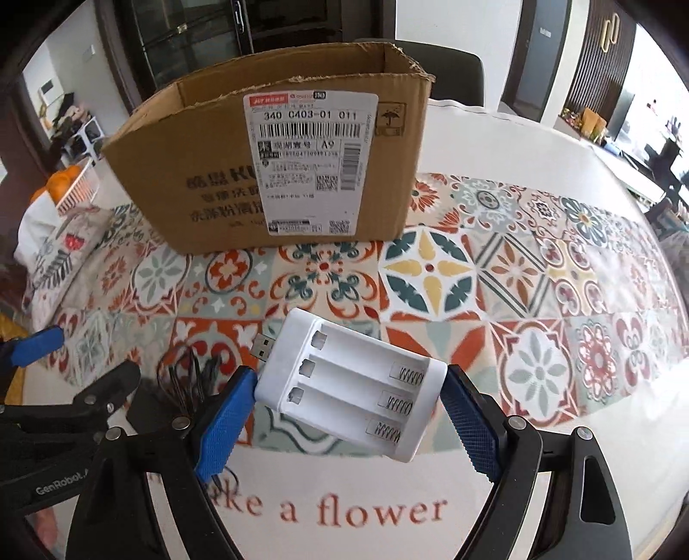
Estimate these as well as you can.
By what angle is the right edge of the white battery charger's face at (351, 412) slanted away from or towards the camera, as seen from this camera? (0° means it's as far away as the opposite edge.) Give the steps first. Normal (right, down, forward): [-0.10, -0.37, -0.92]
Result: 4° towards the camera
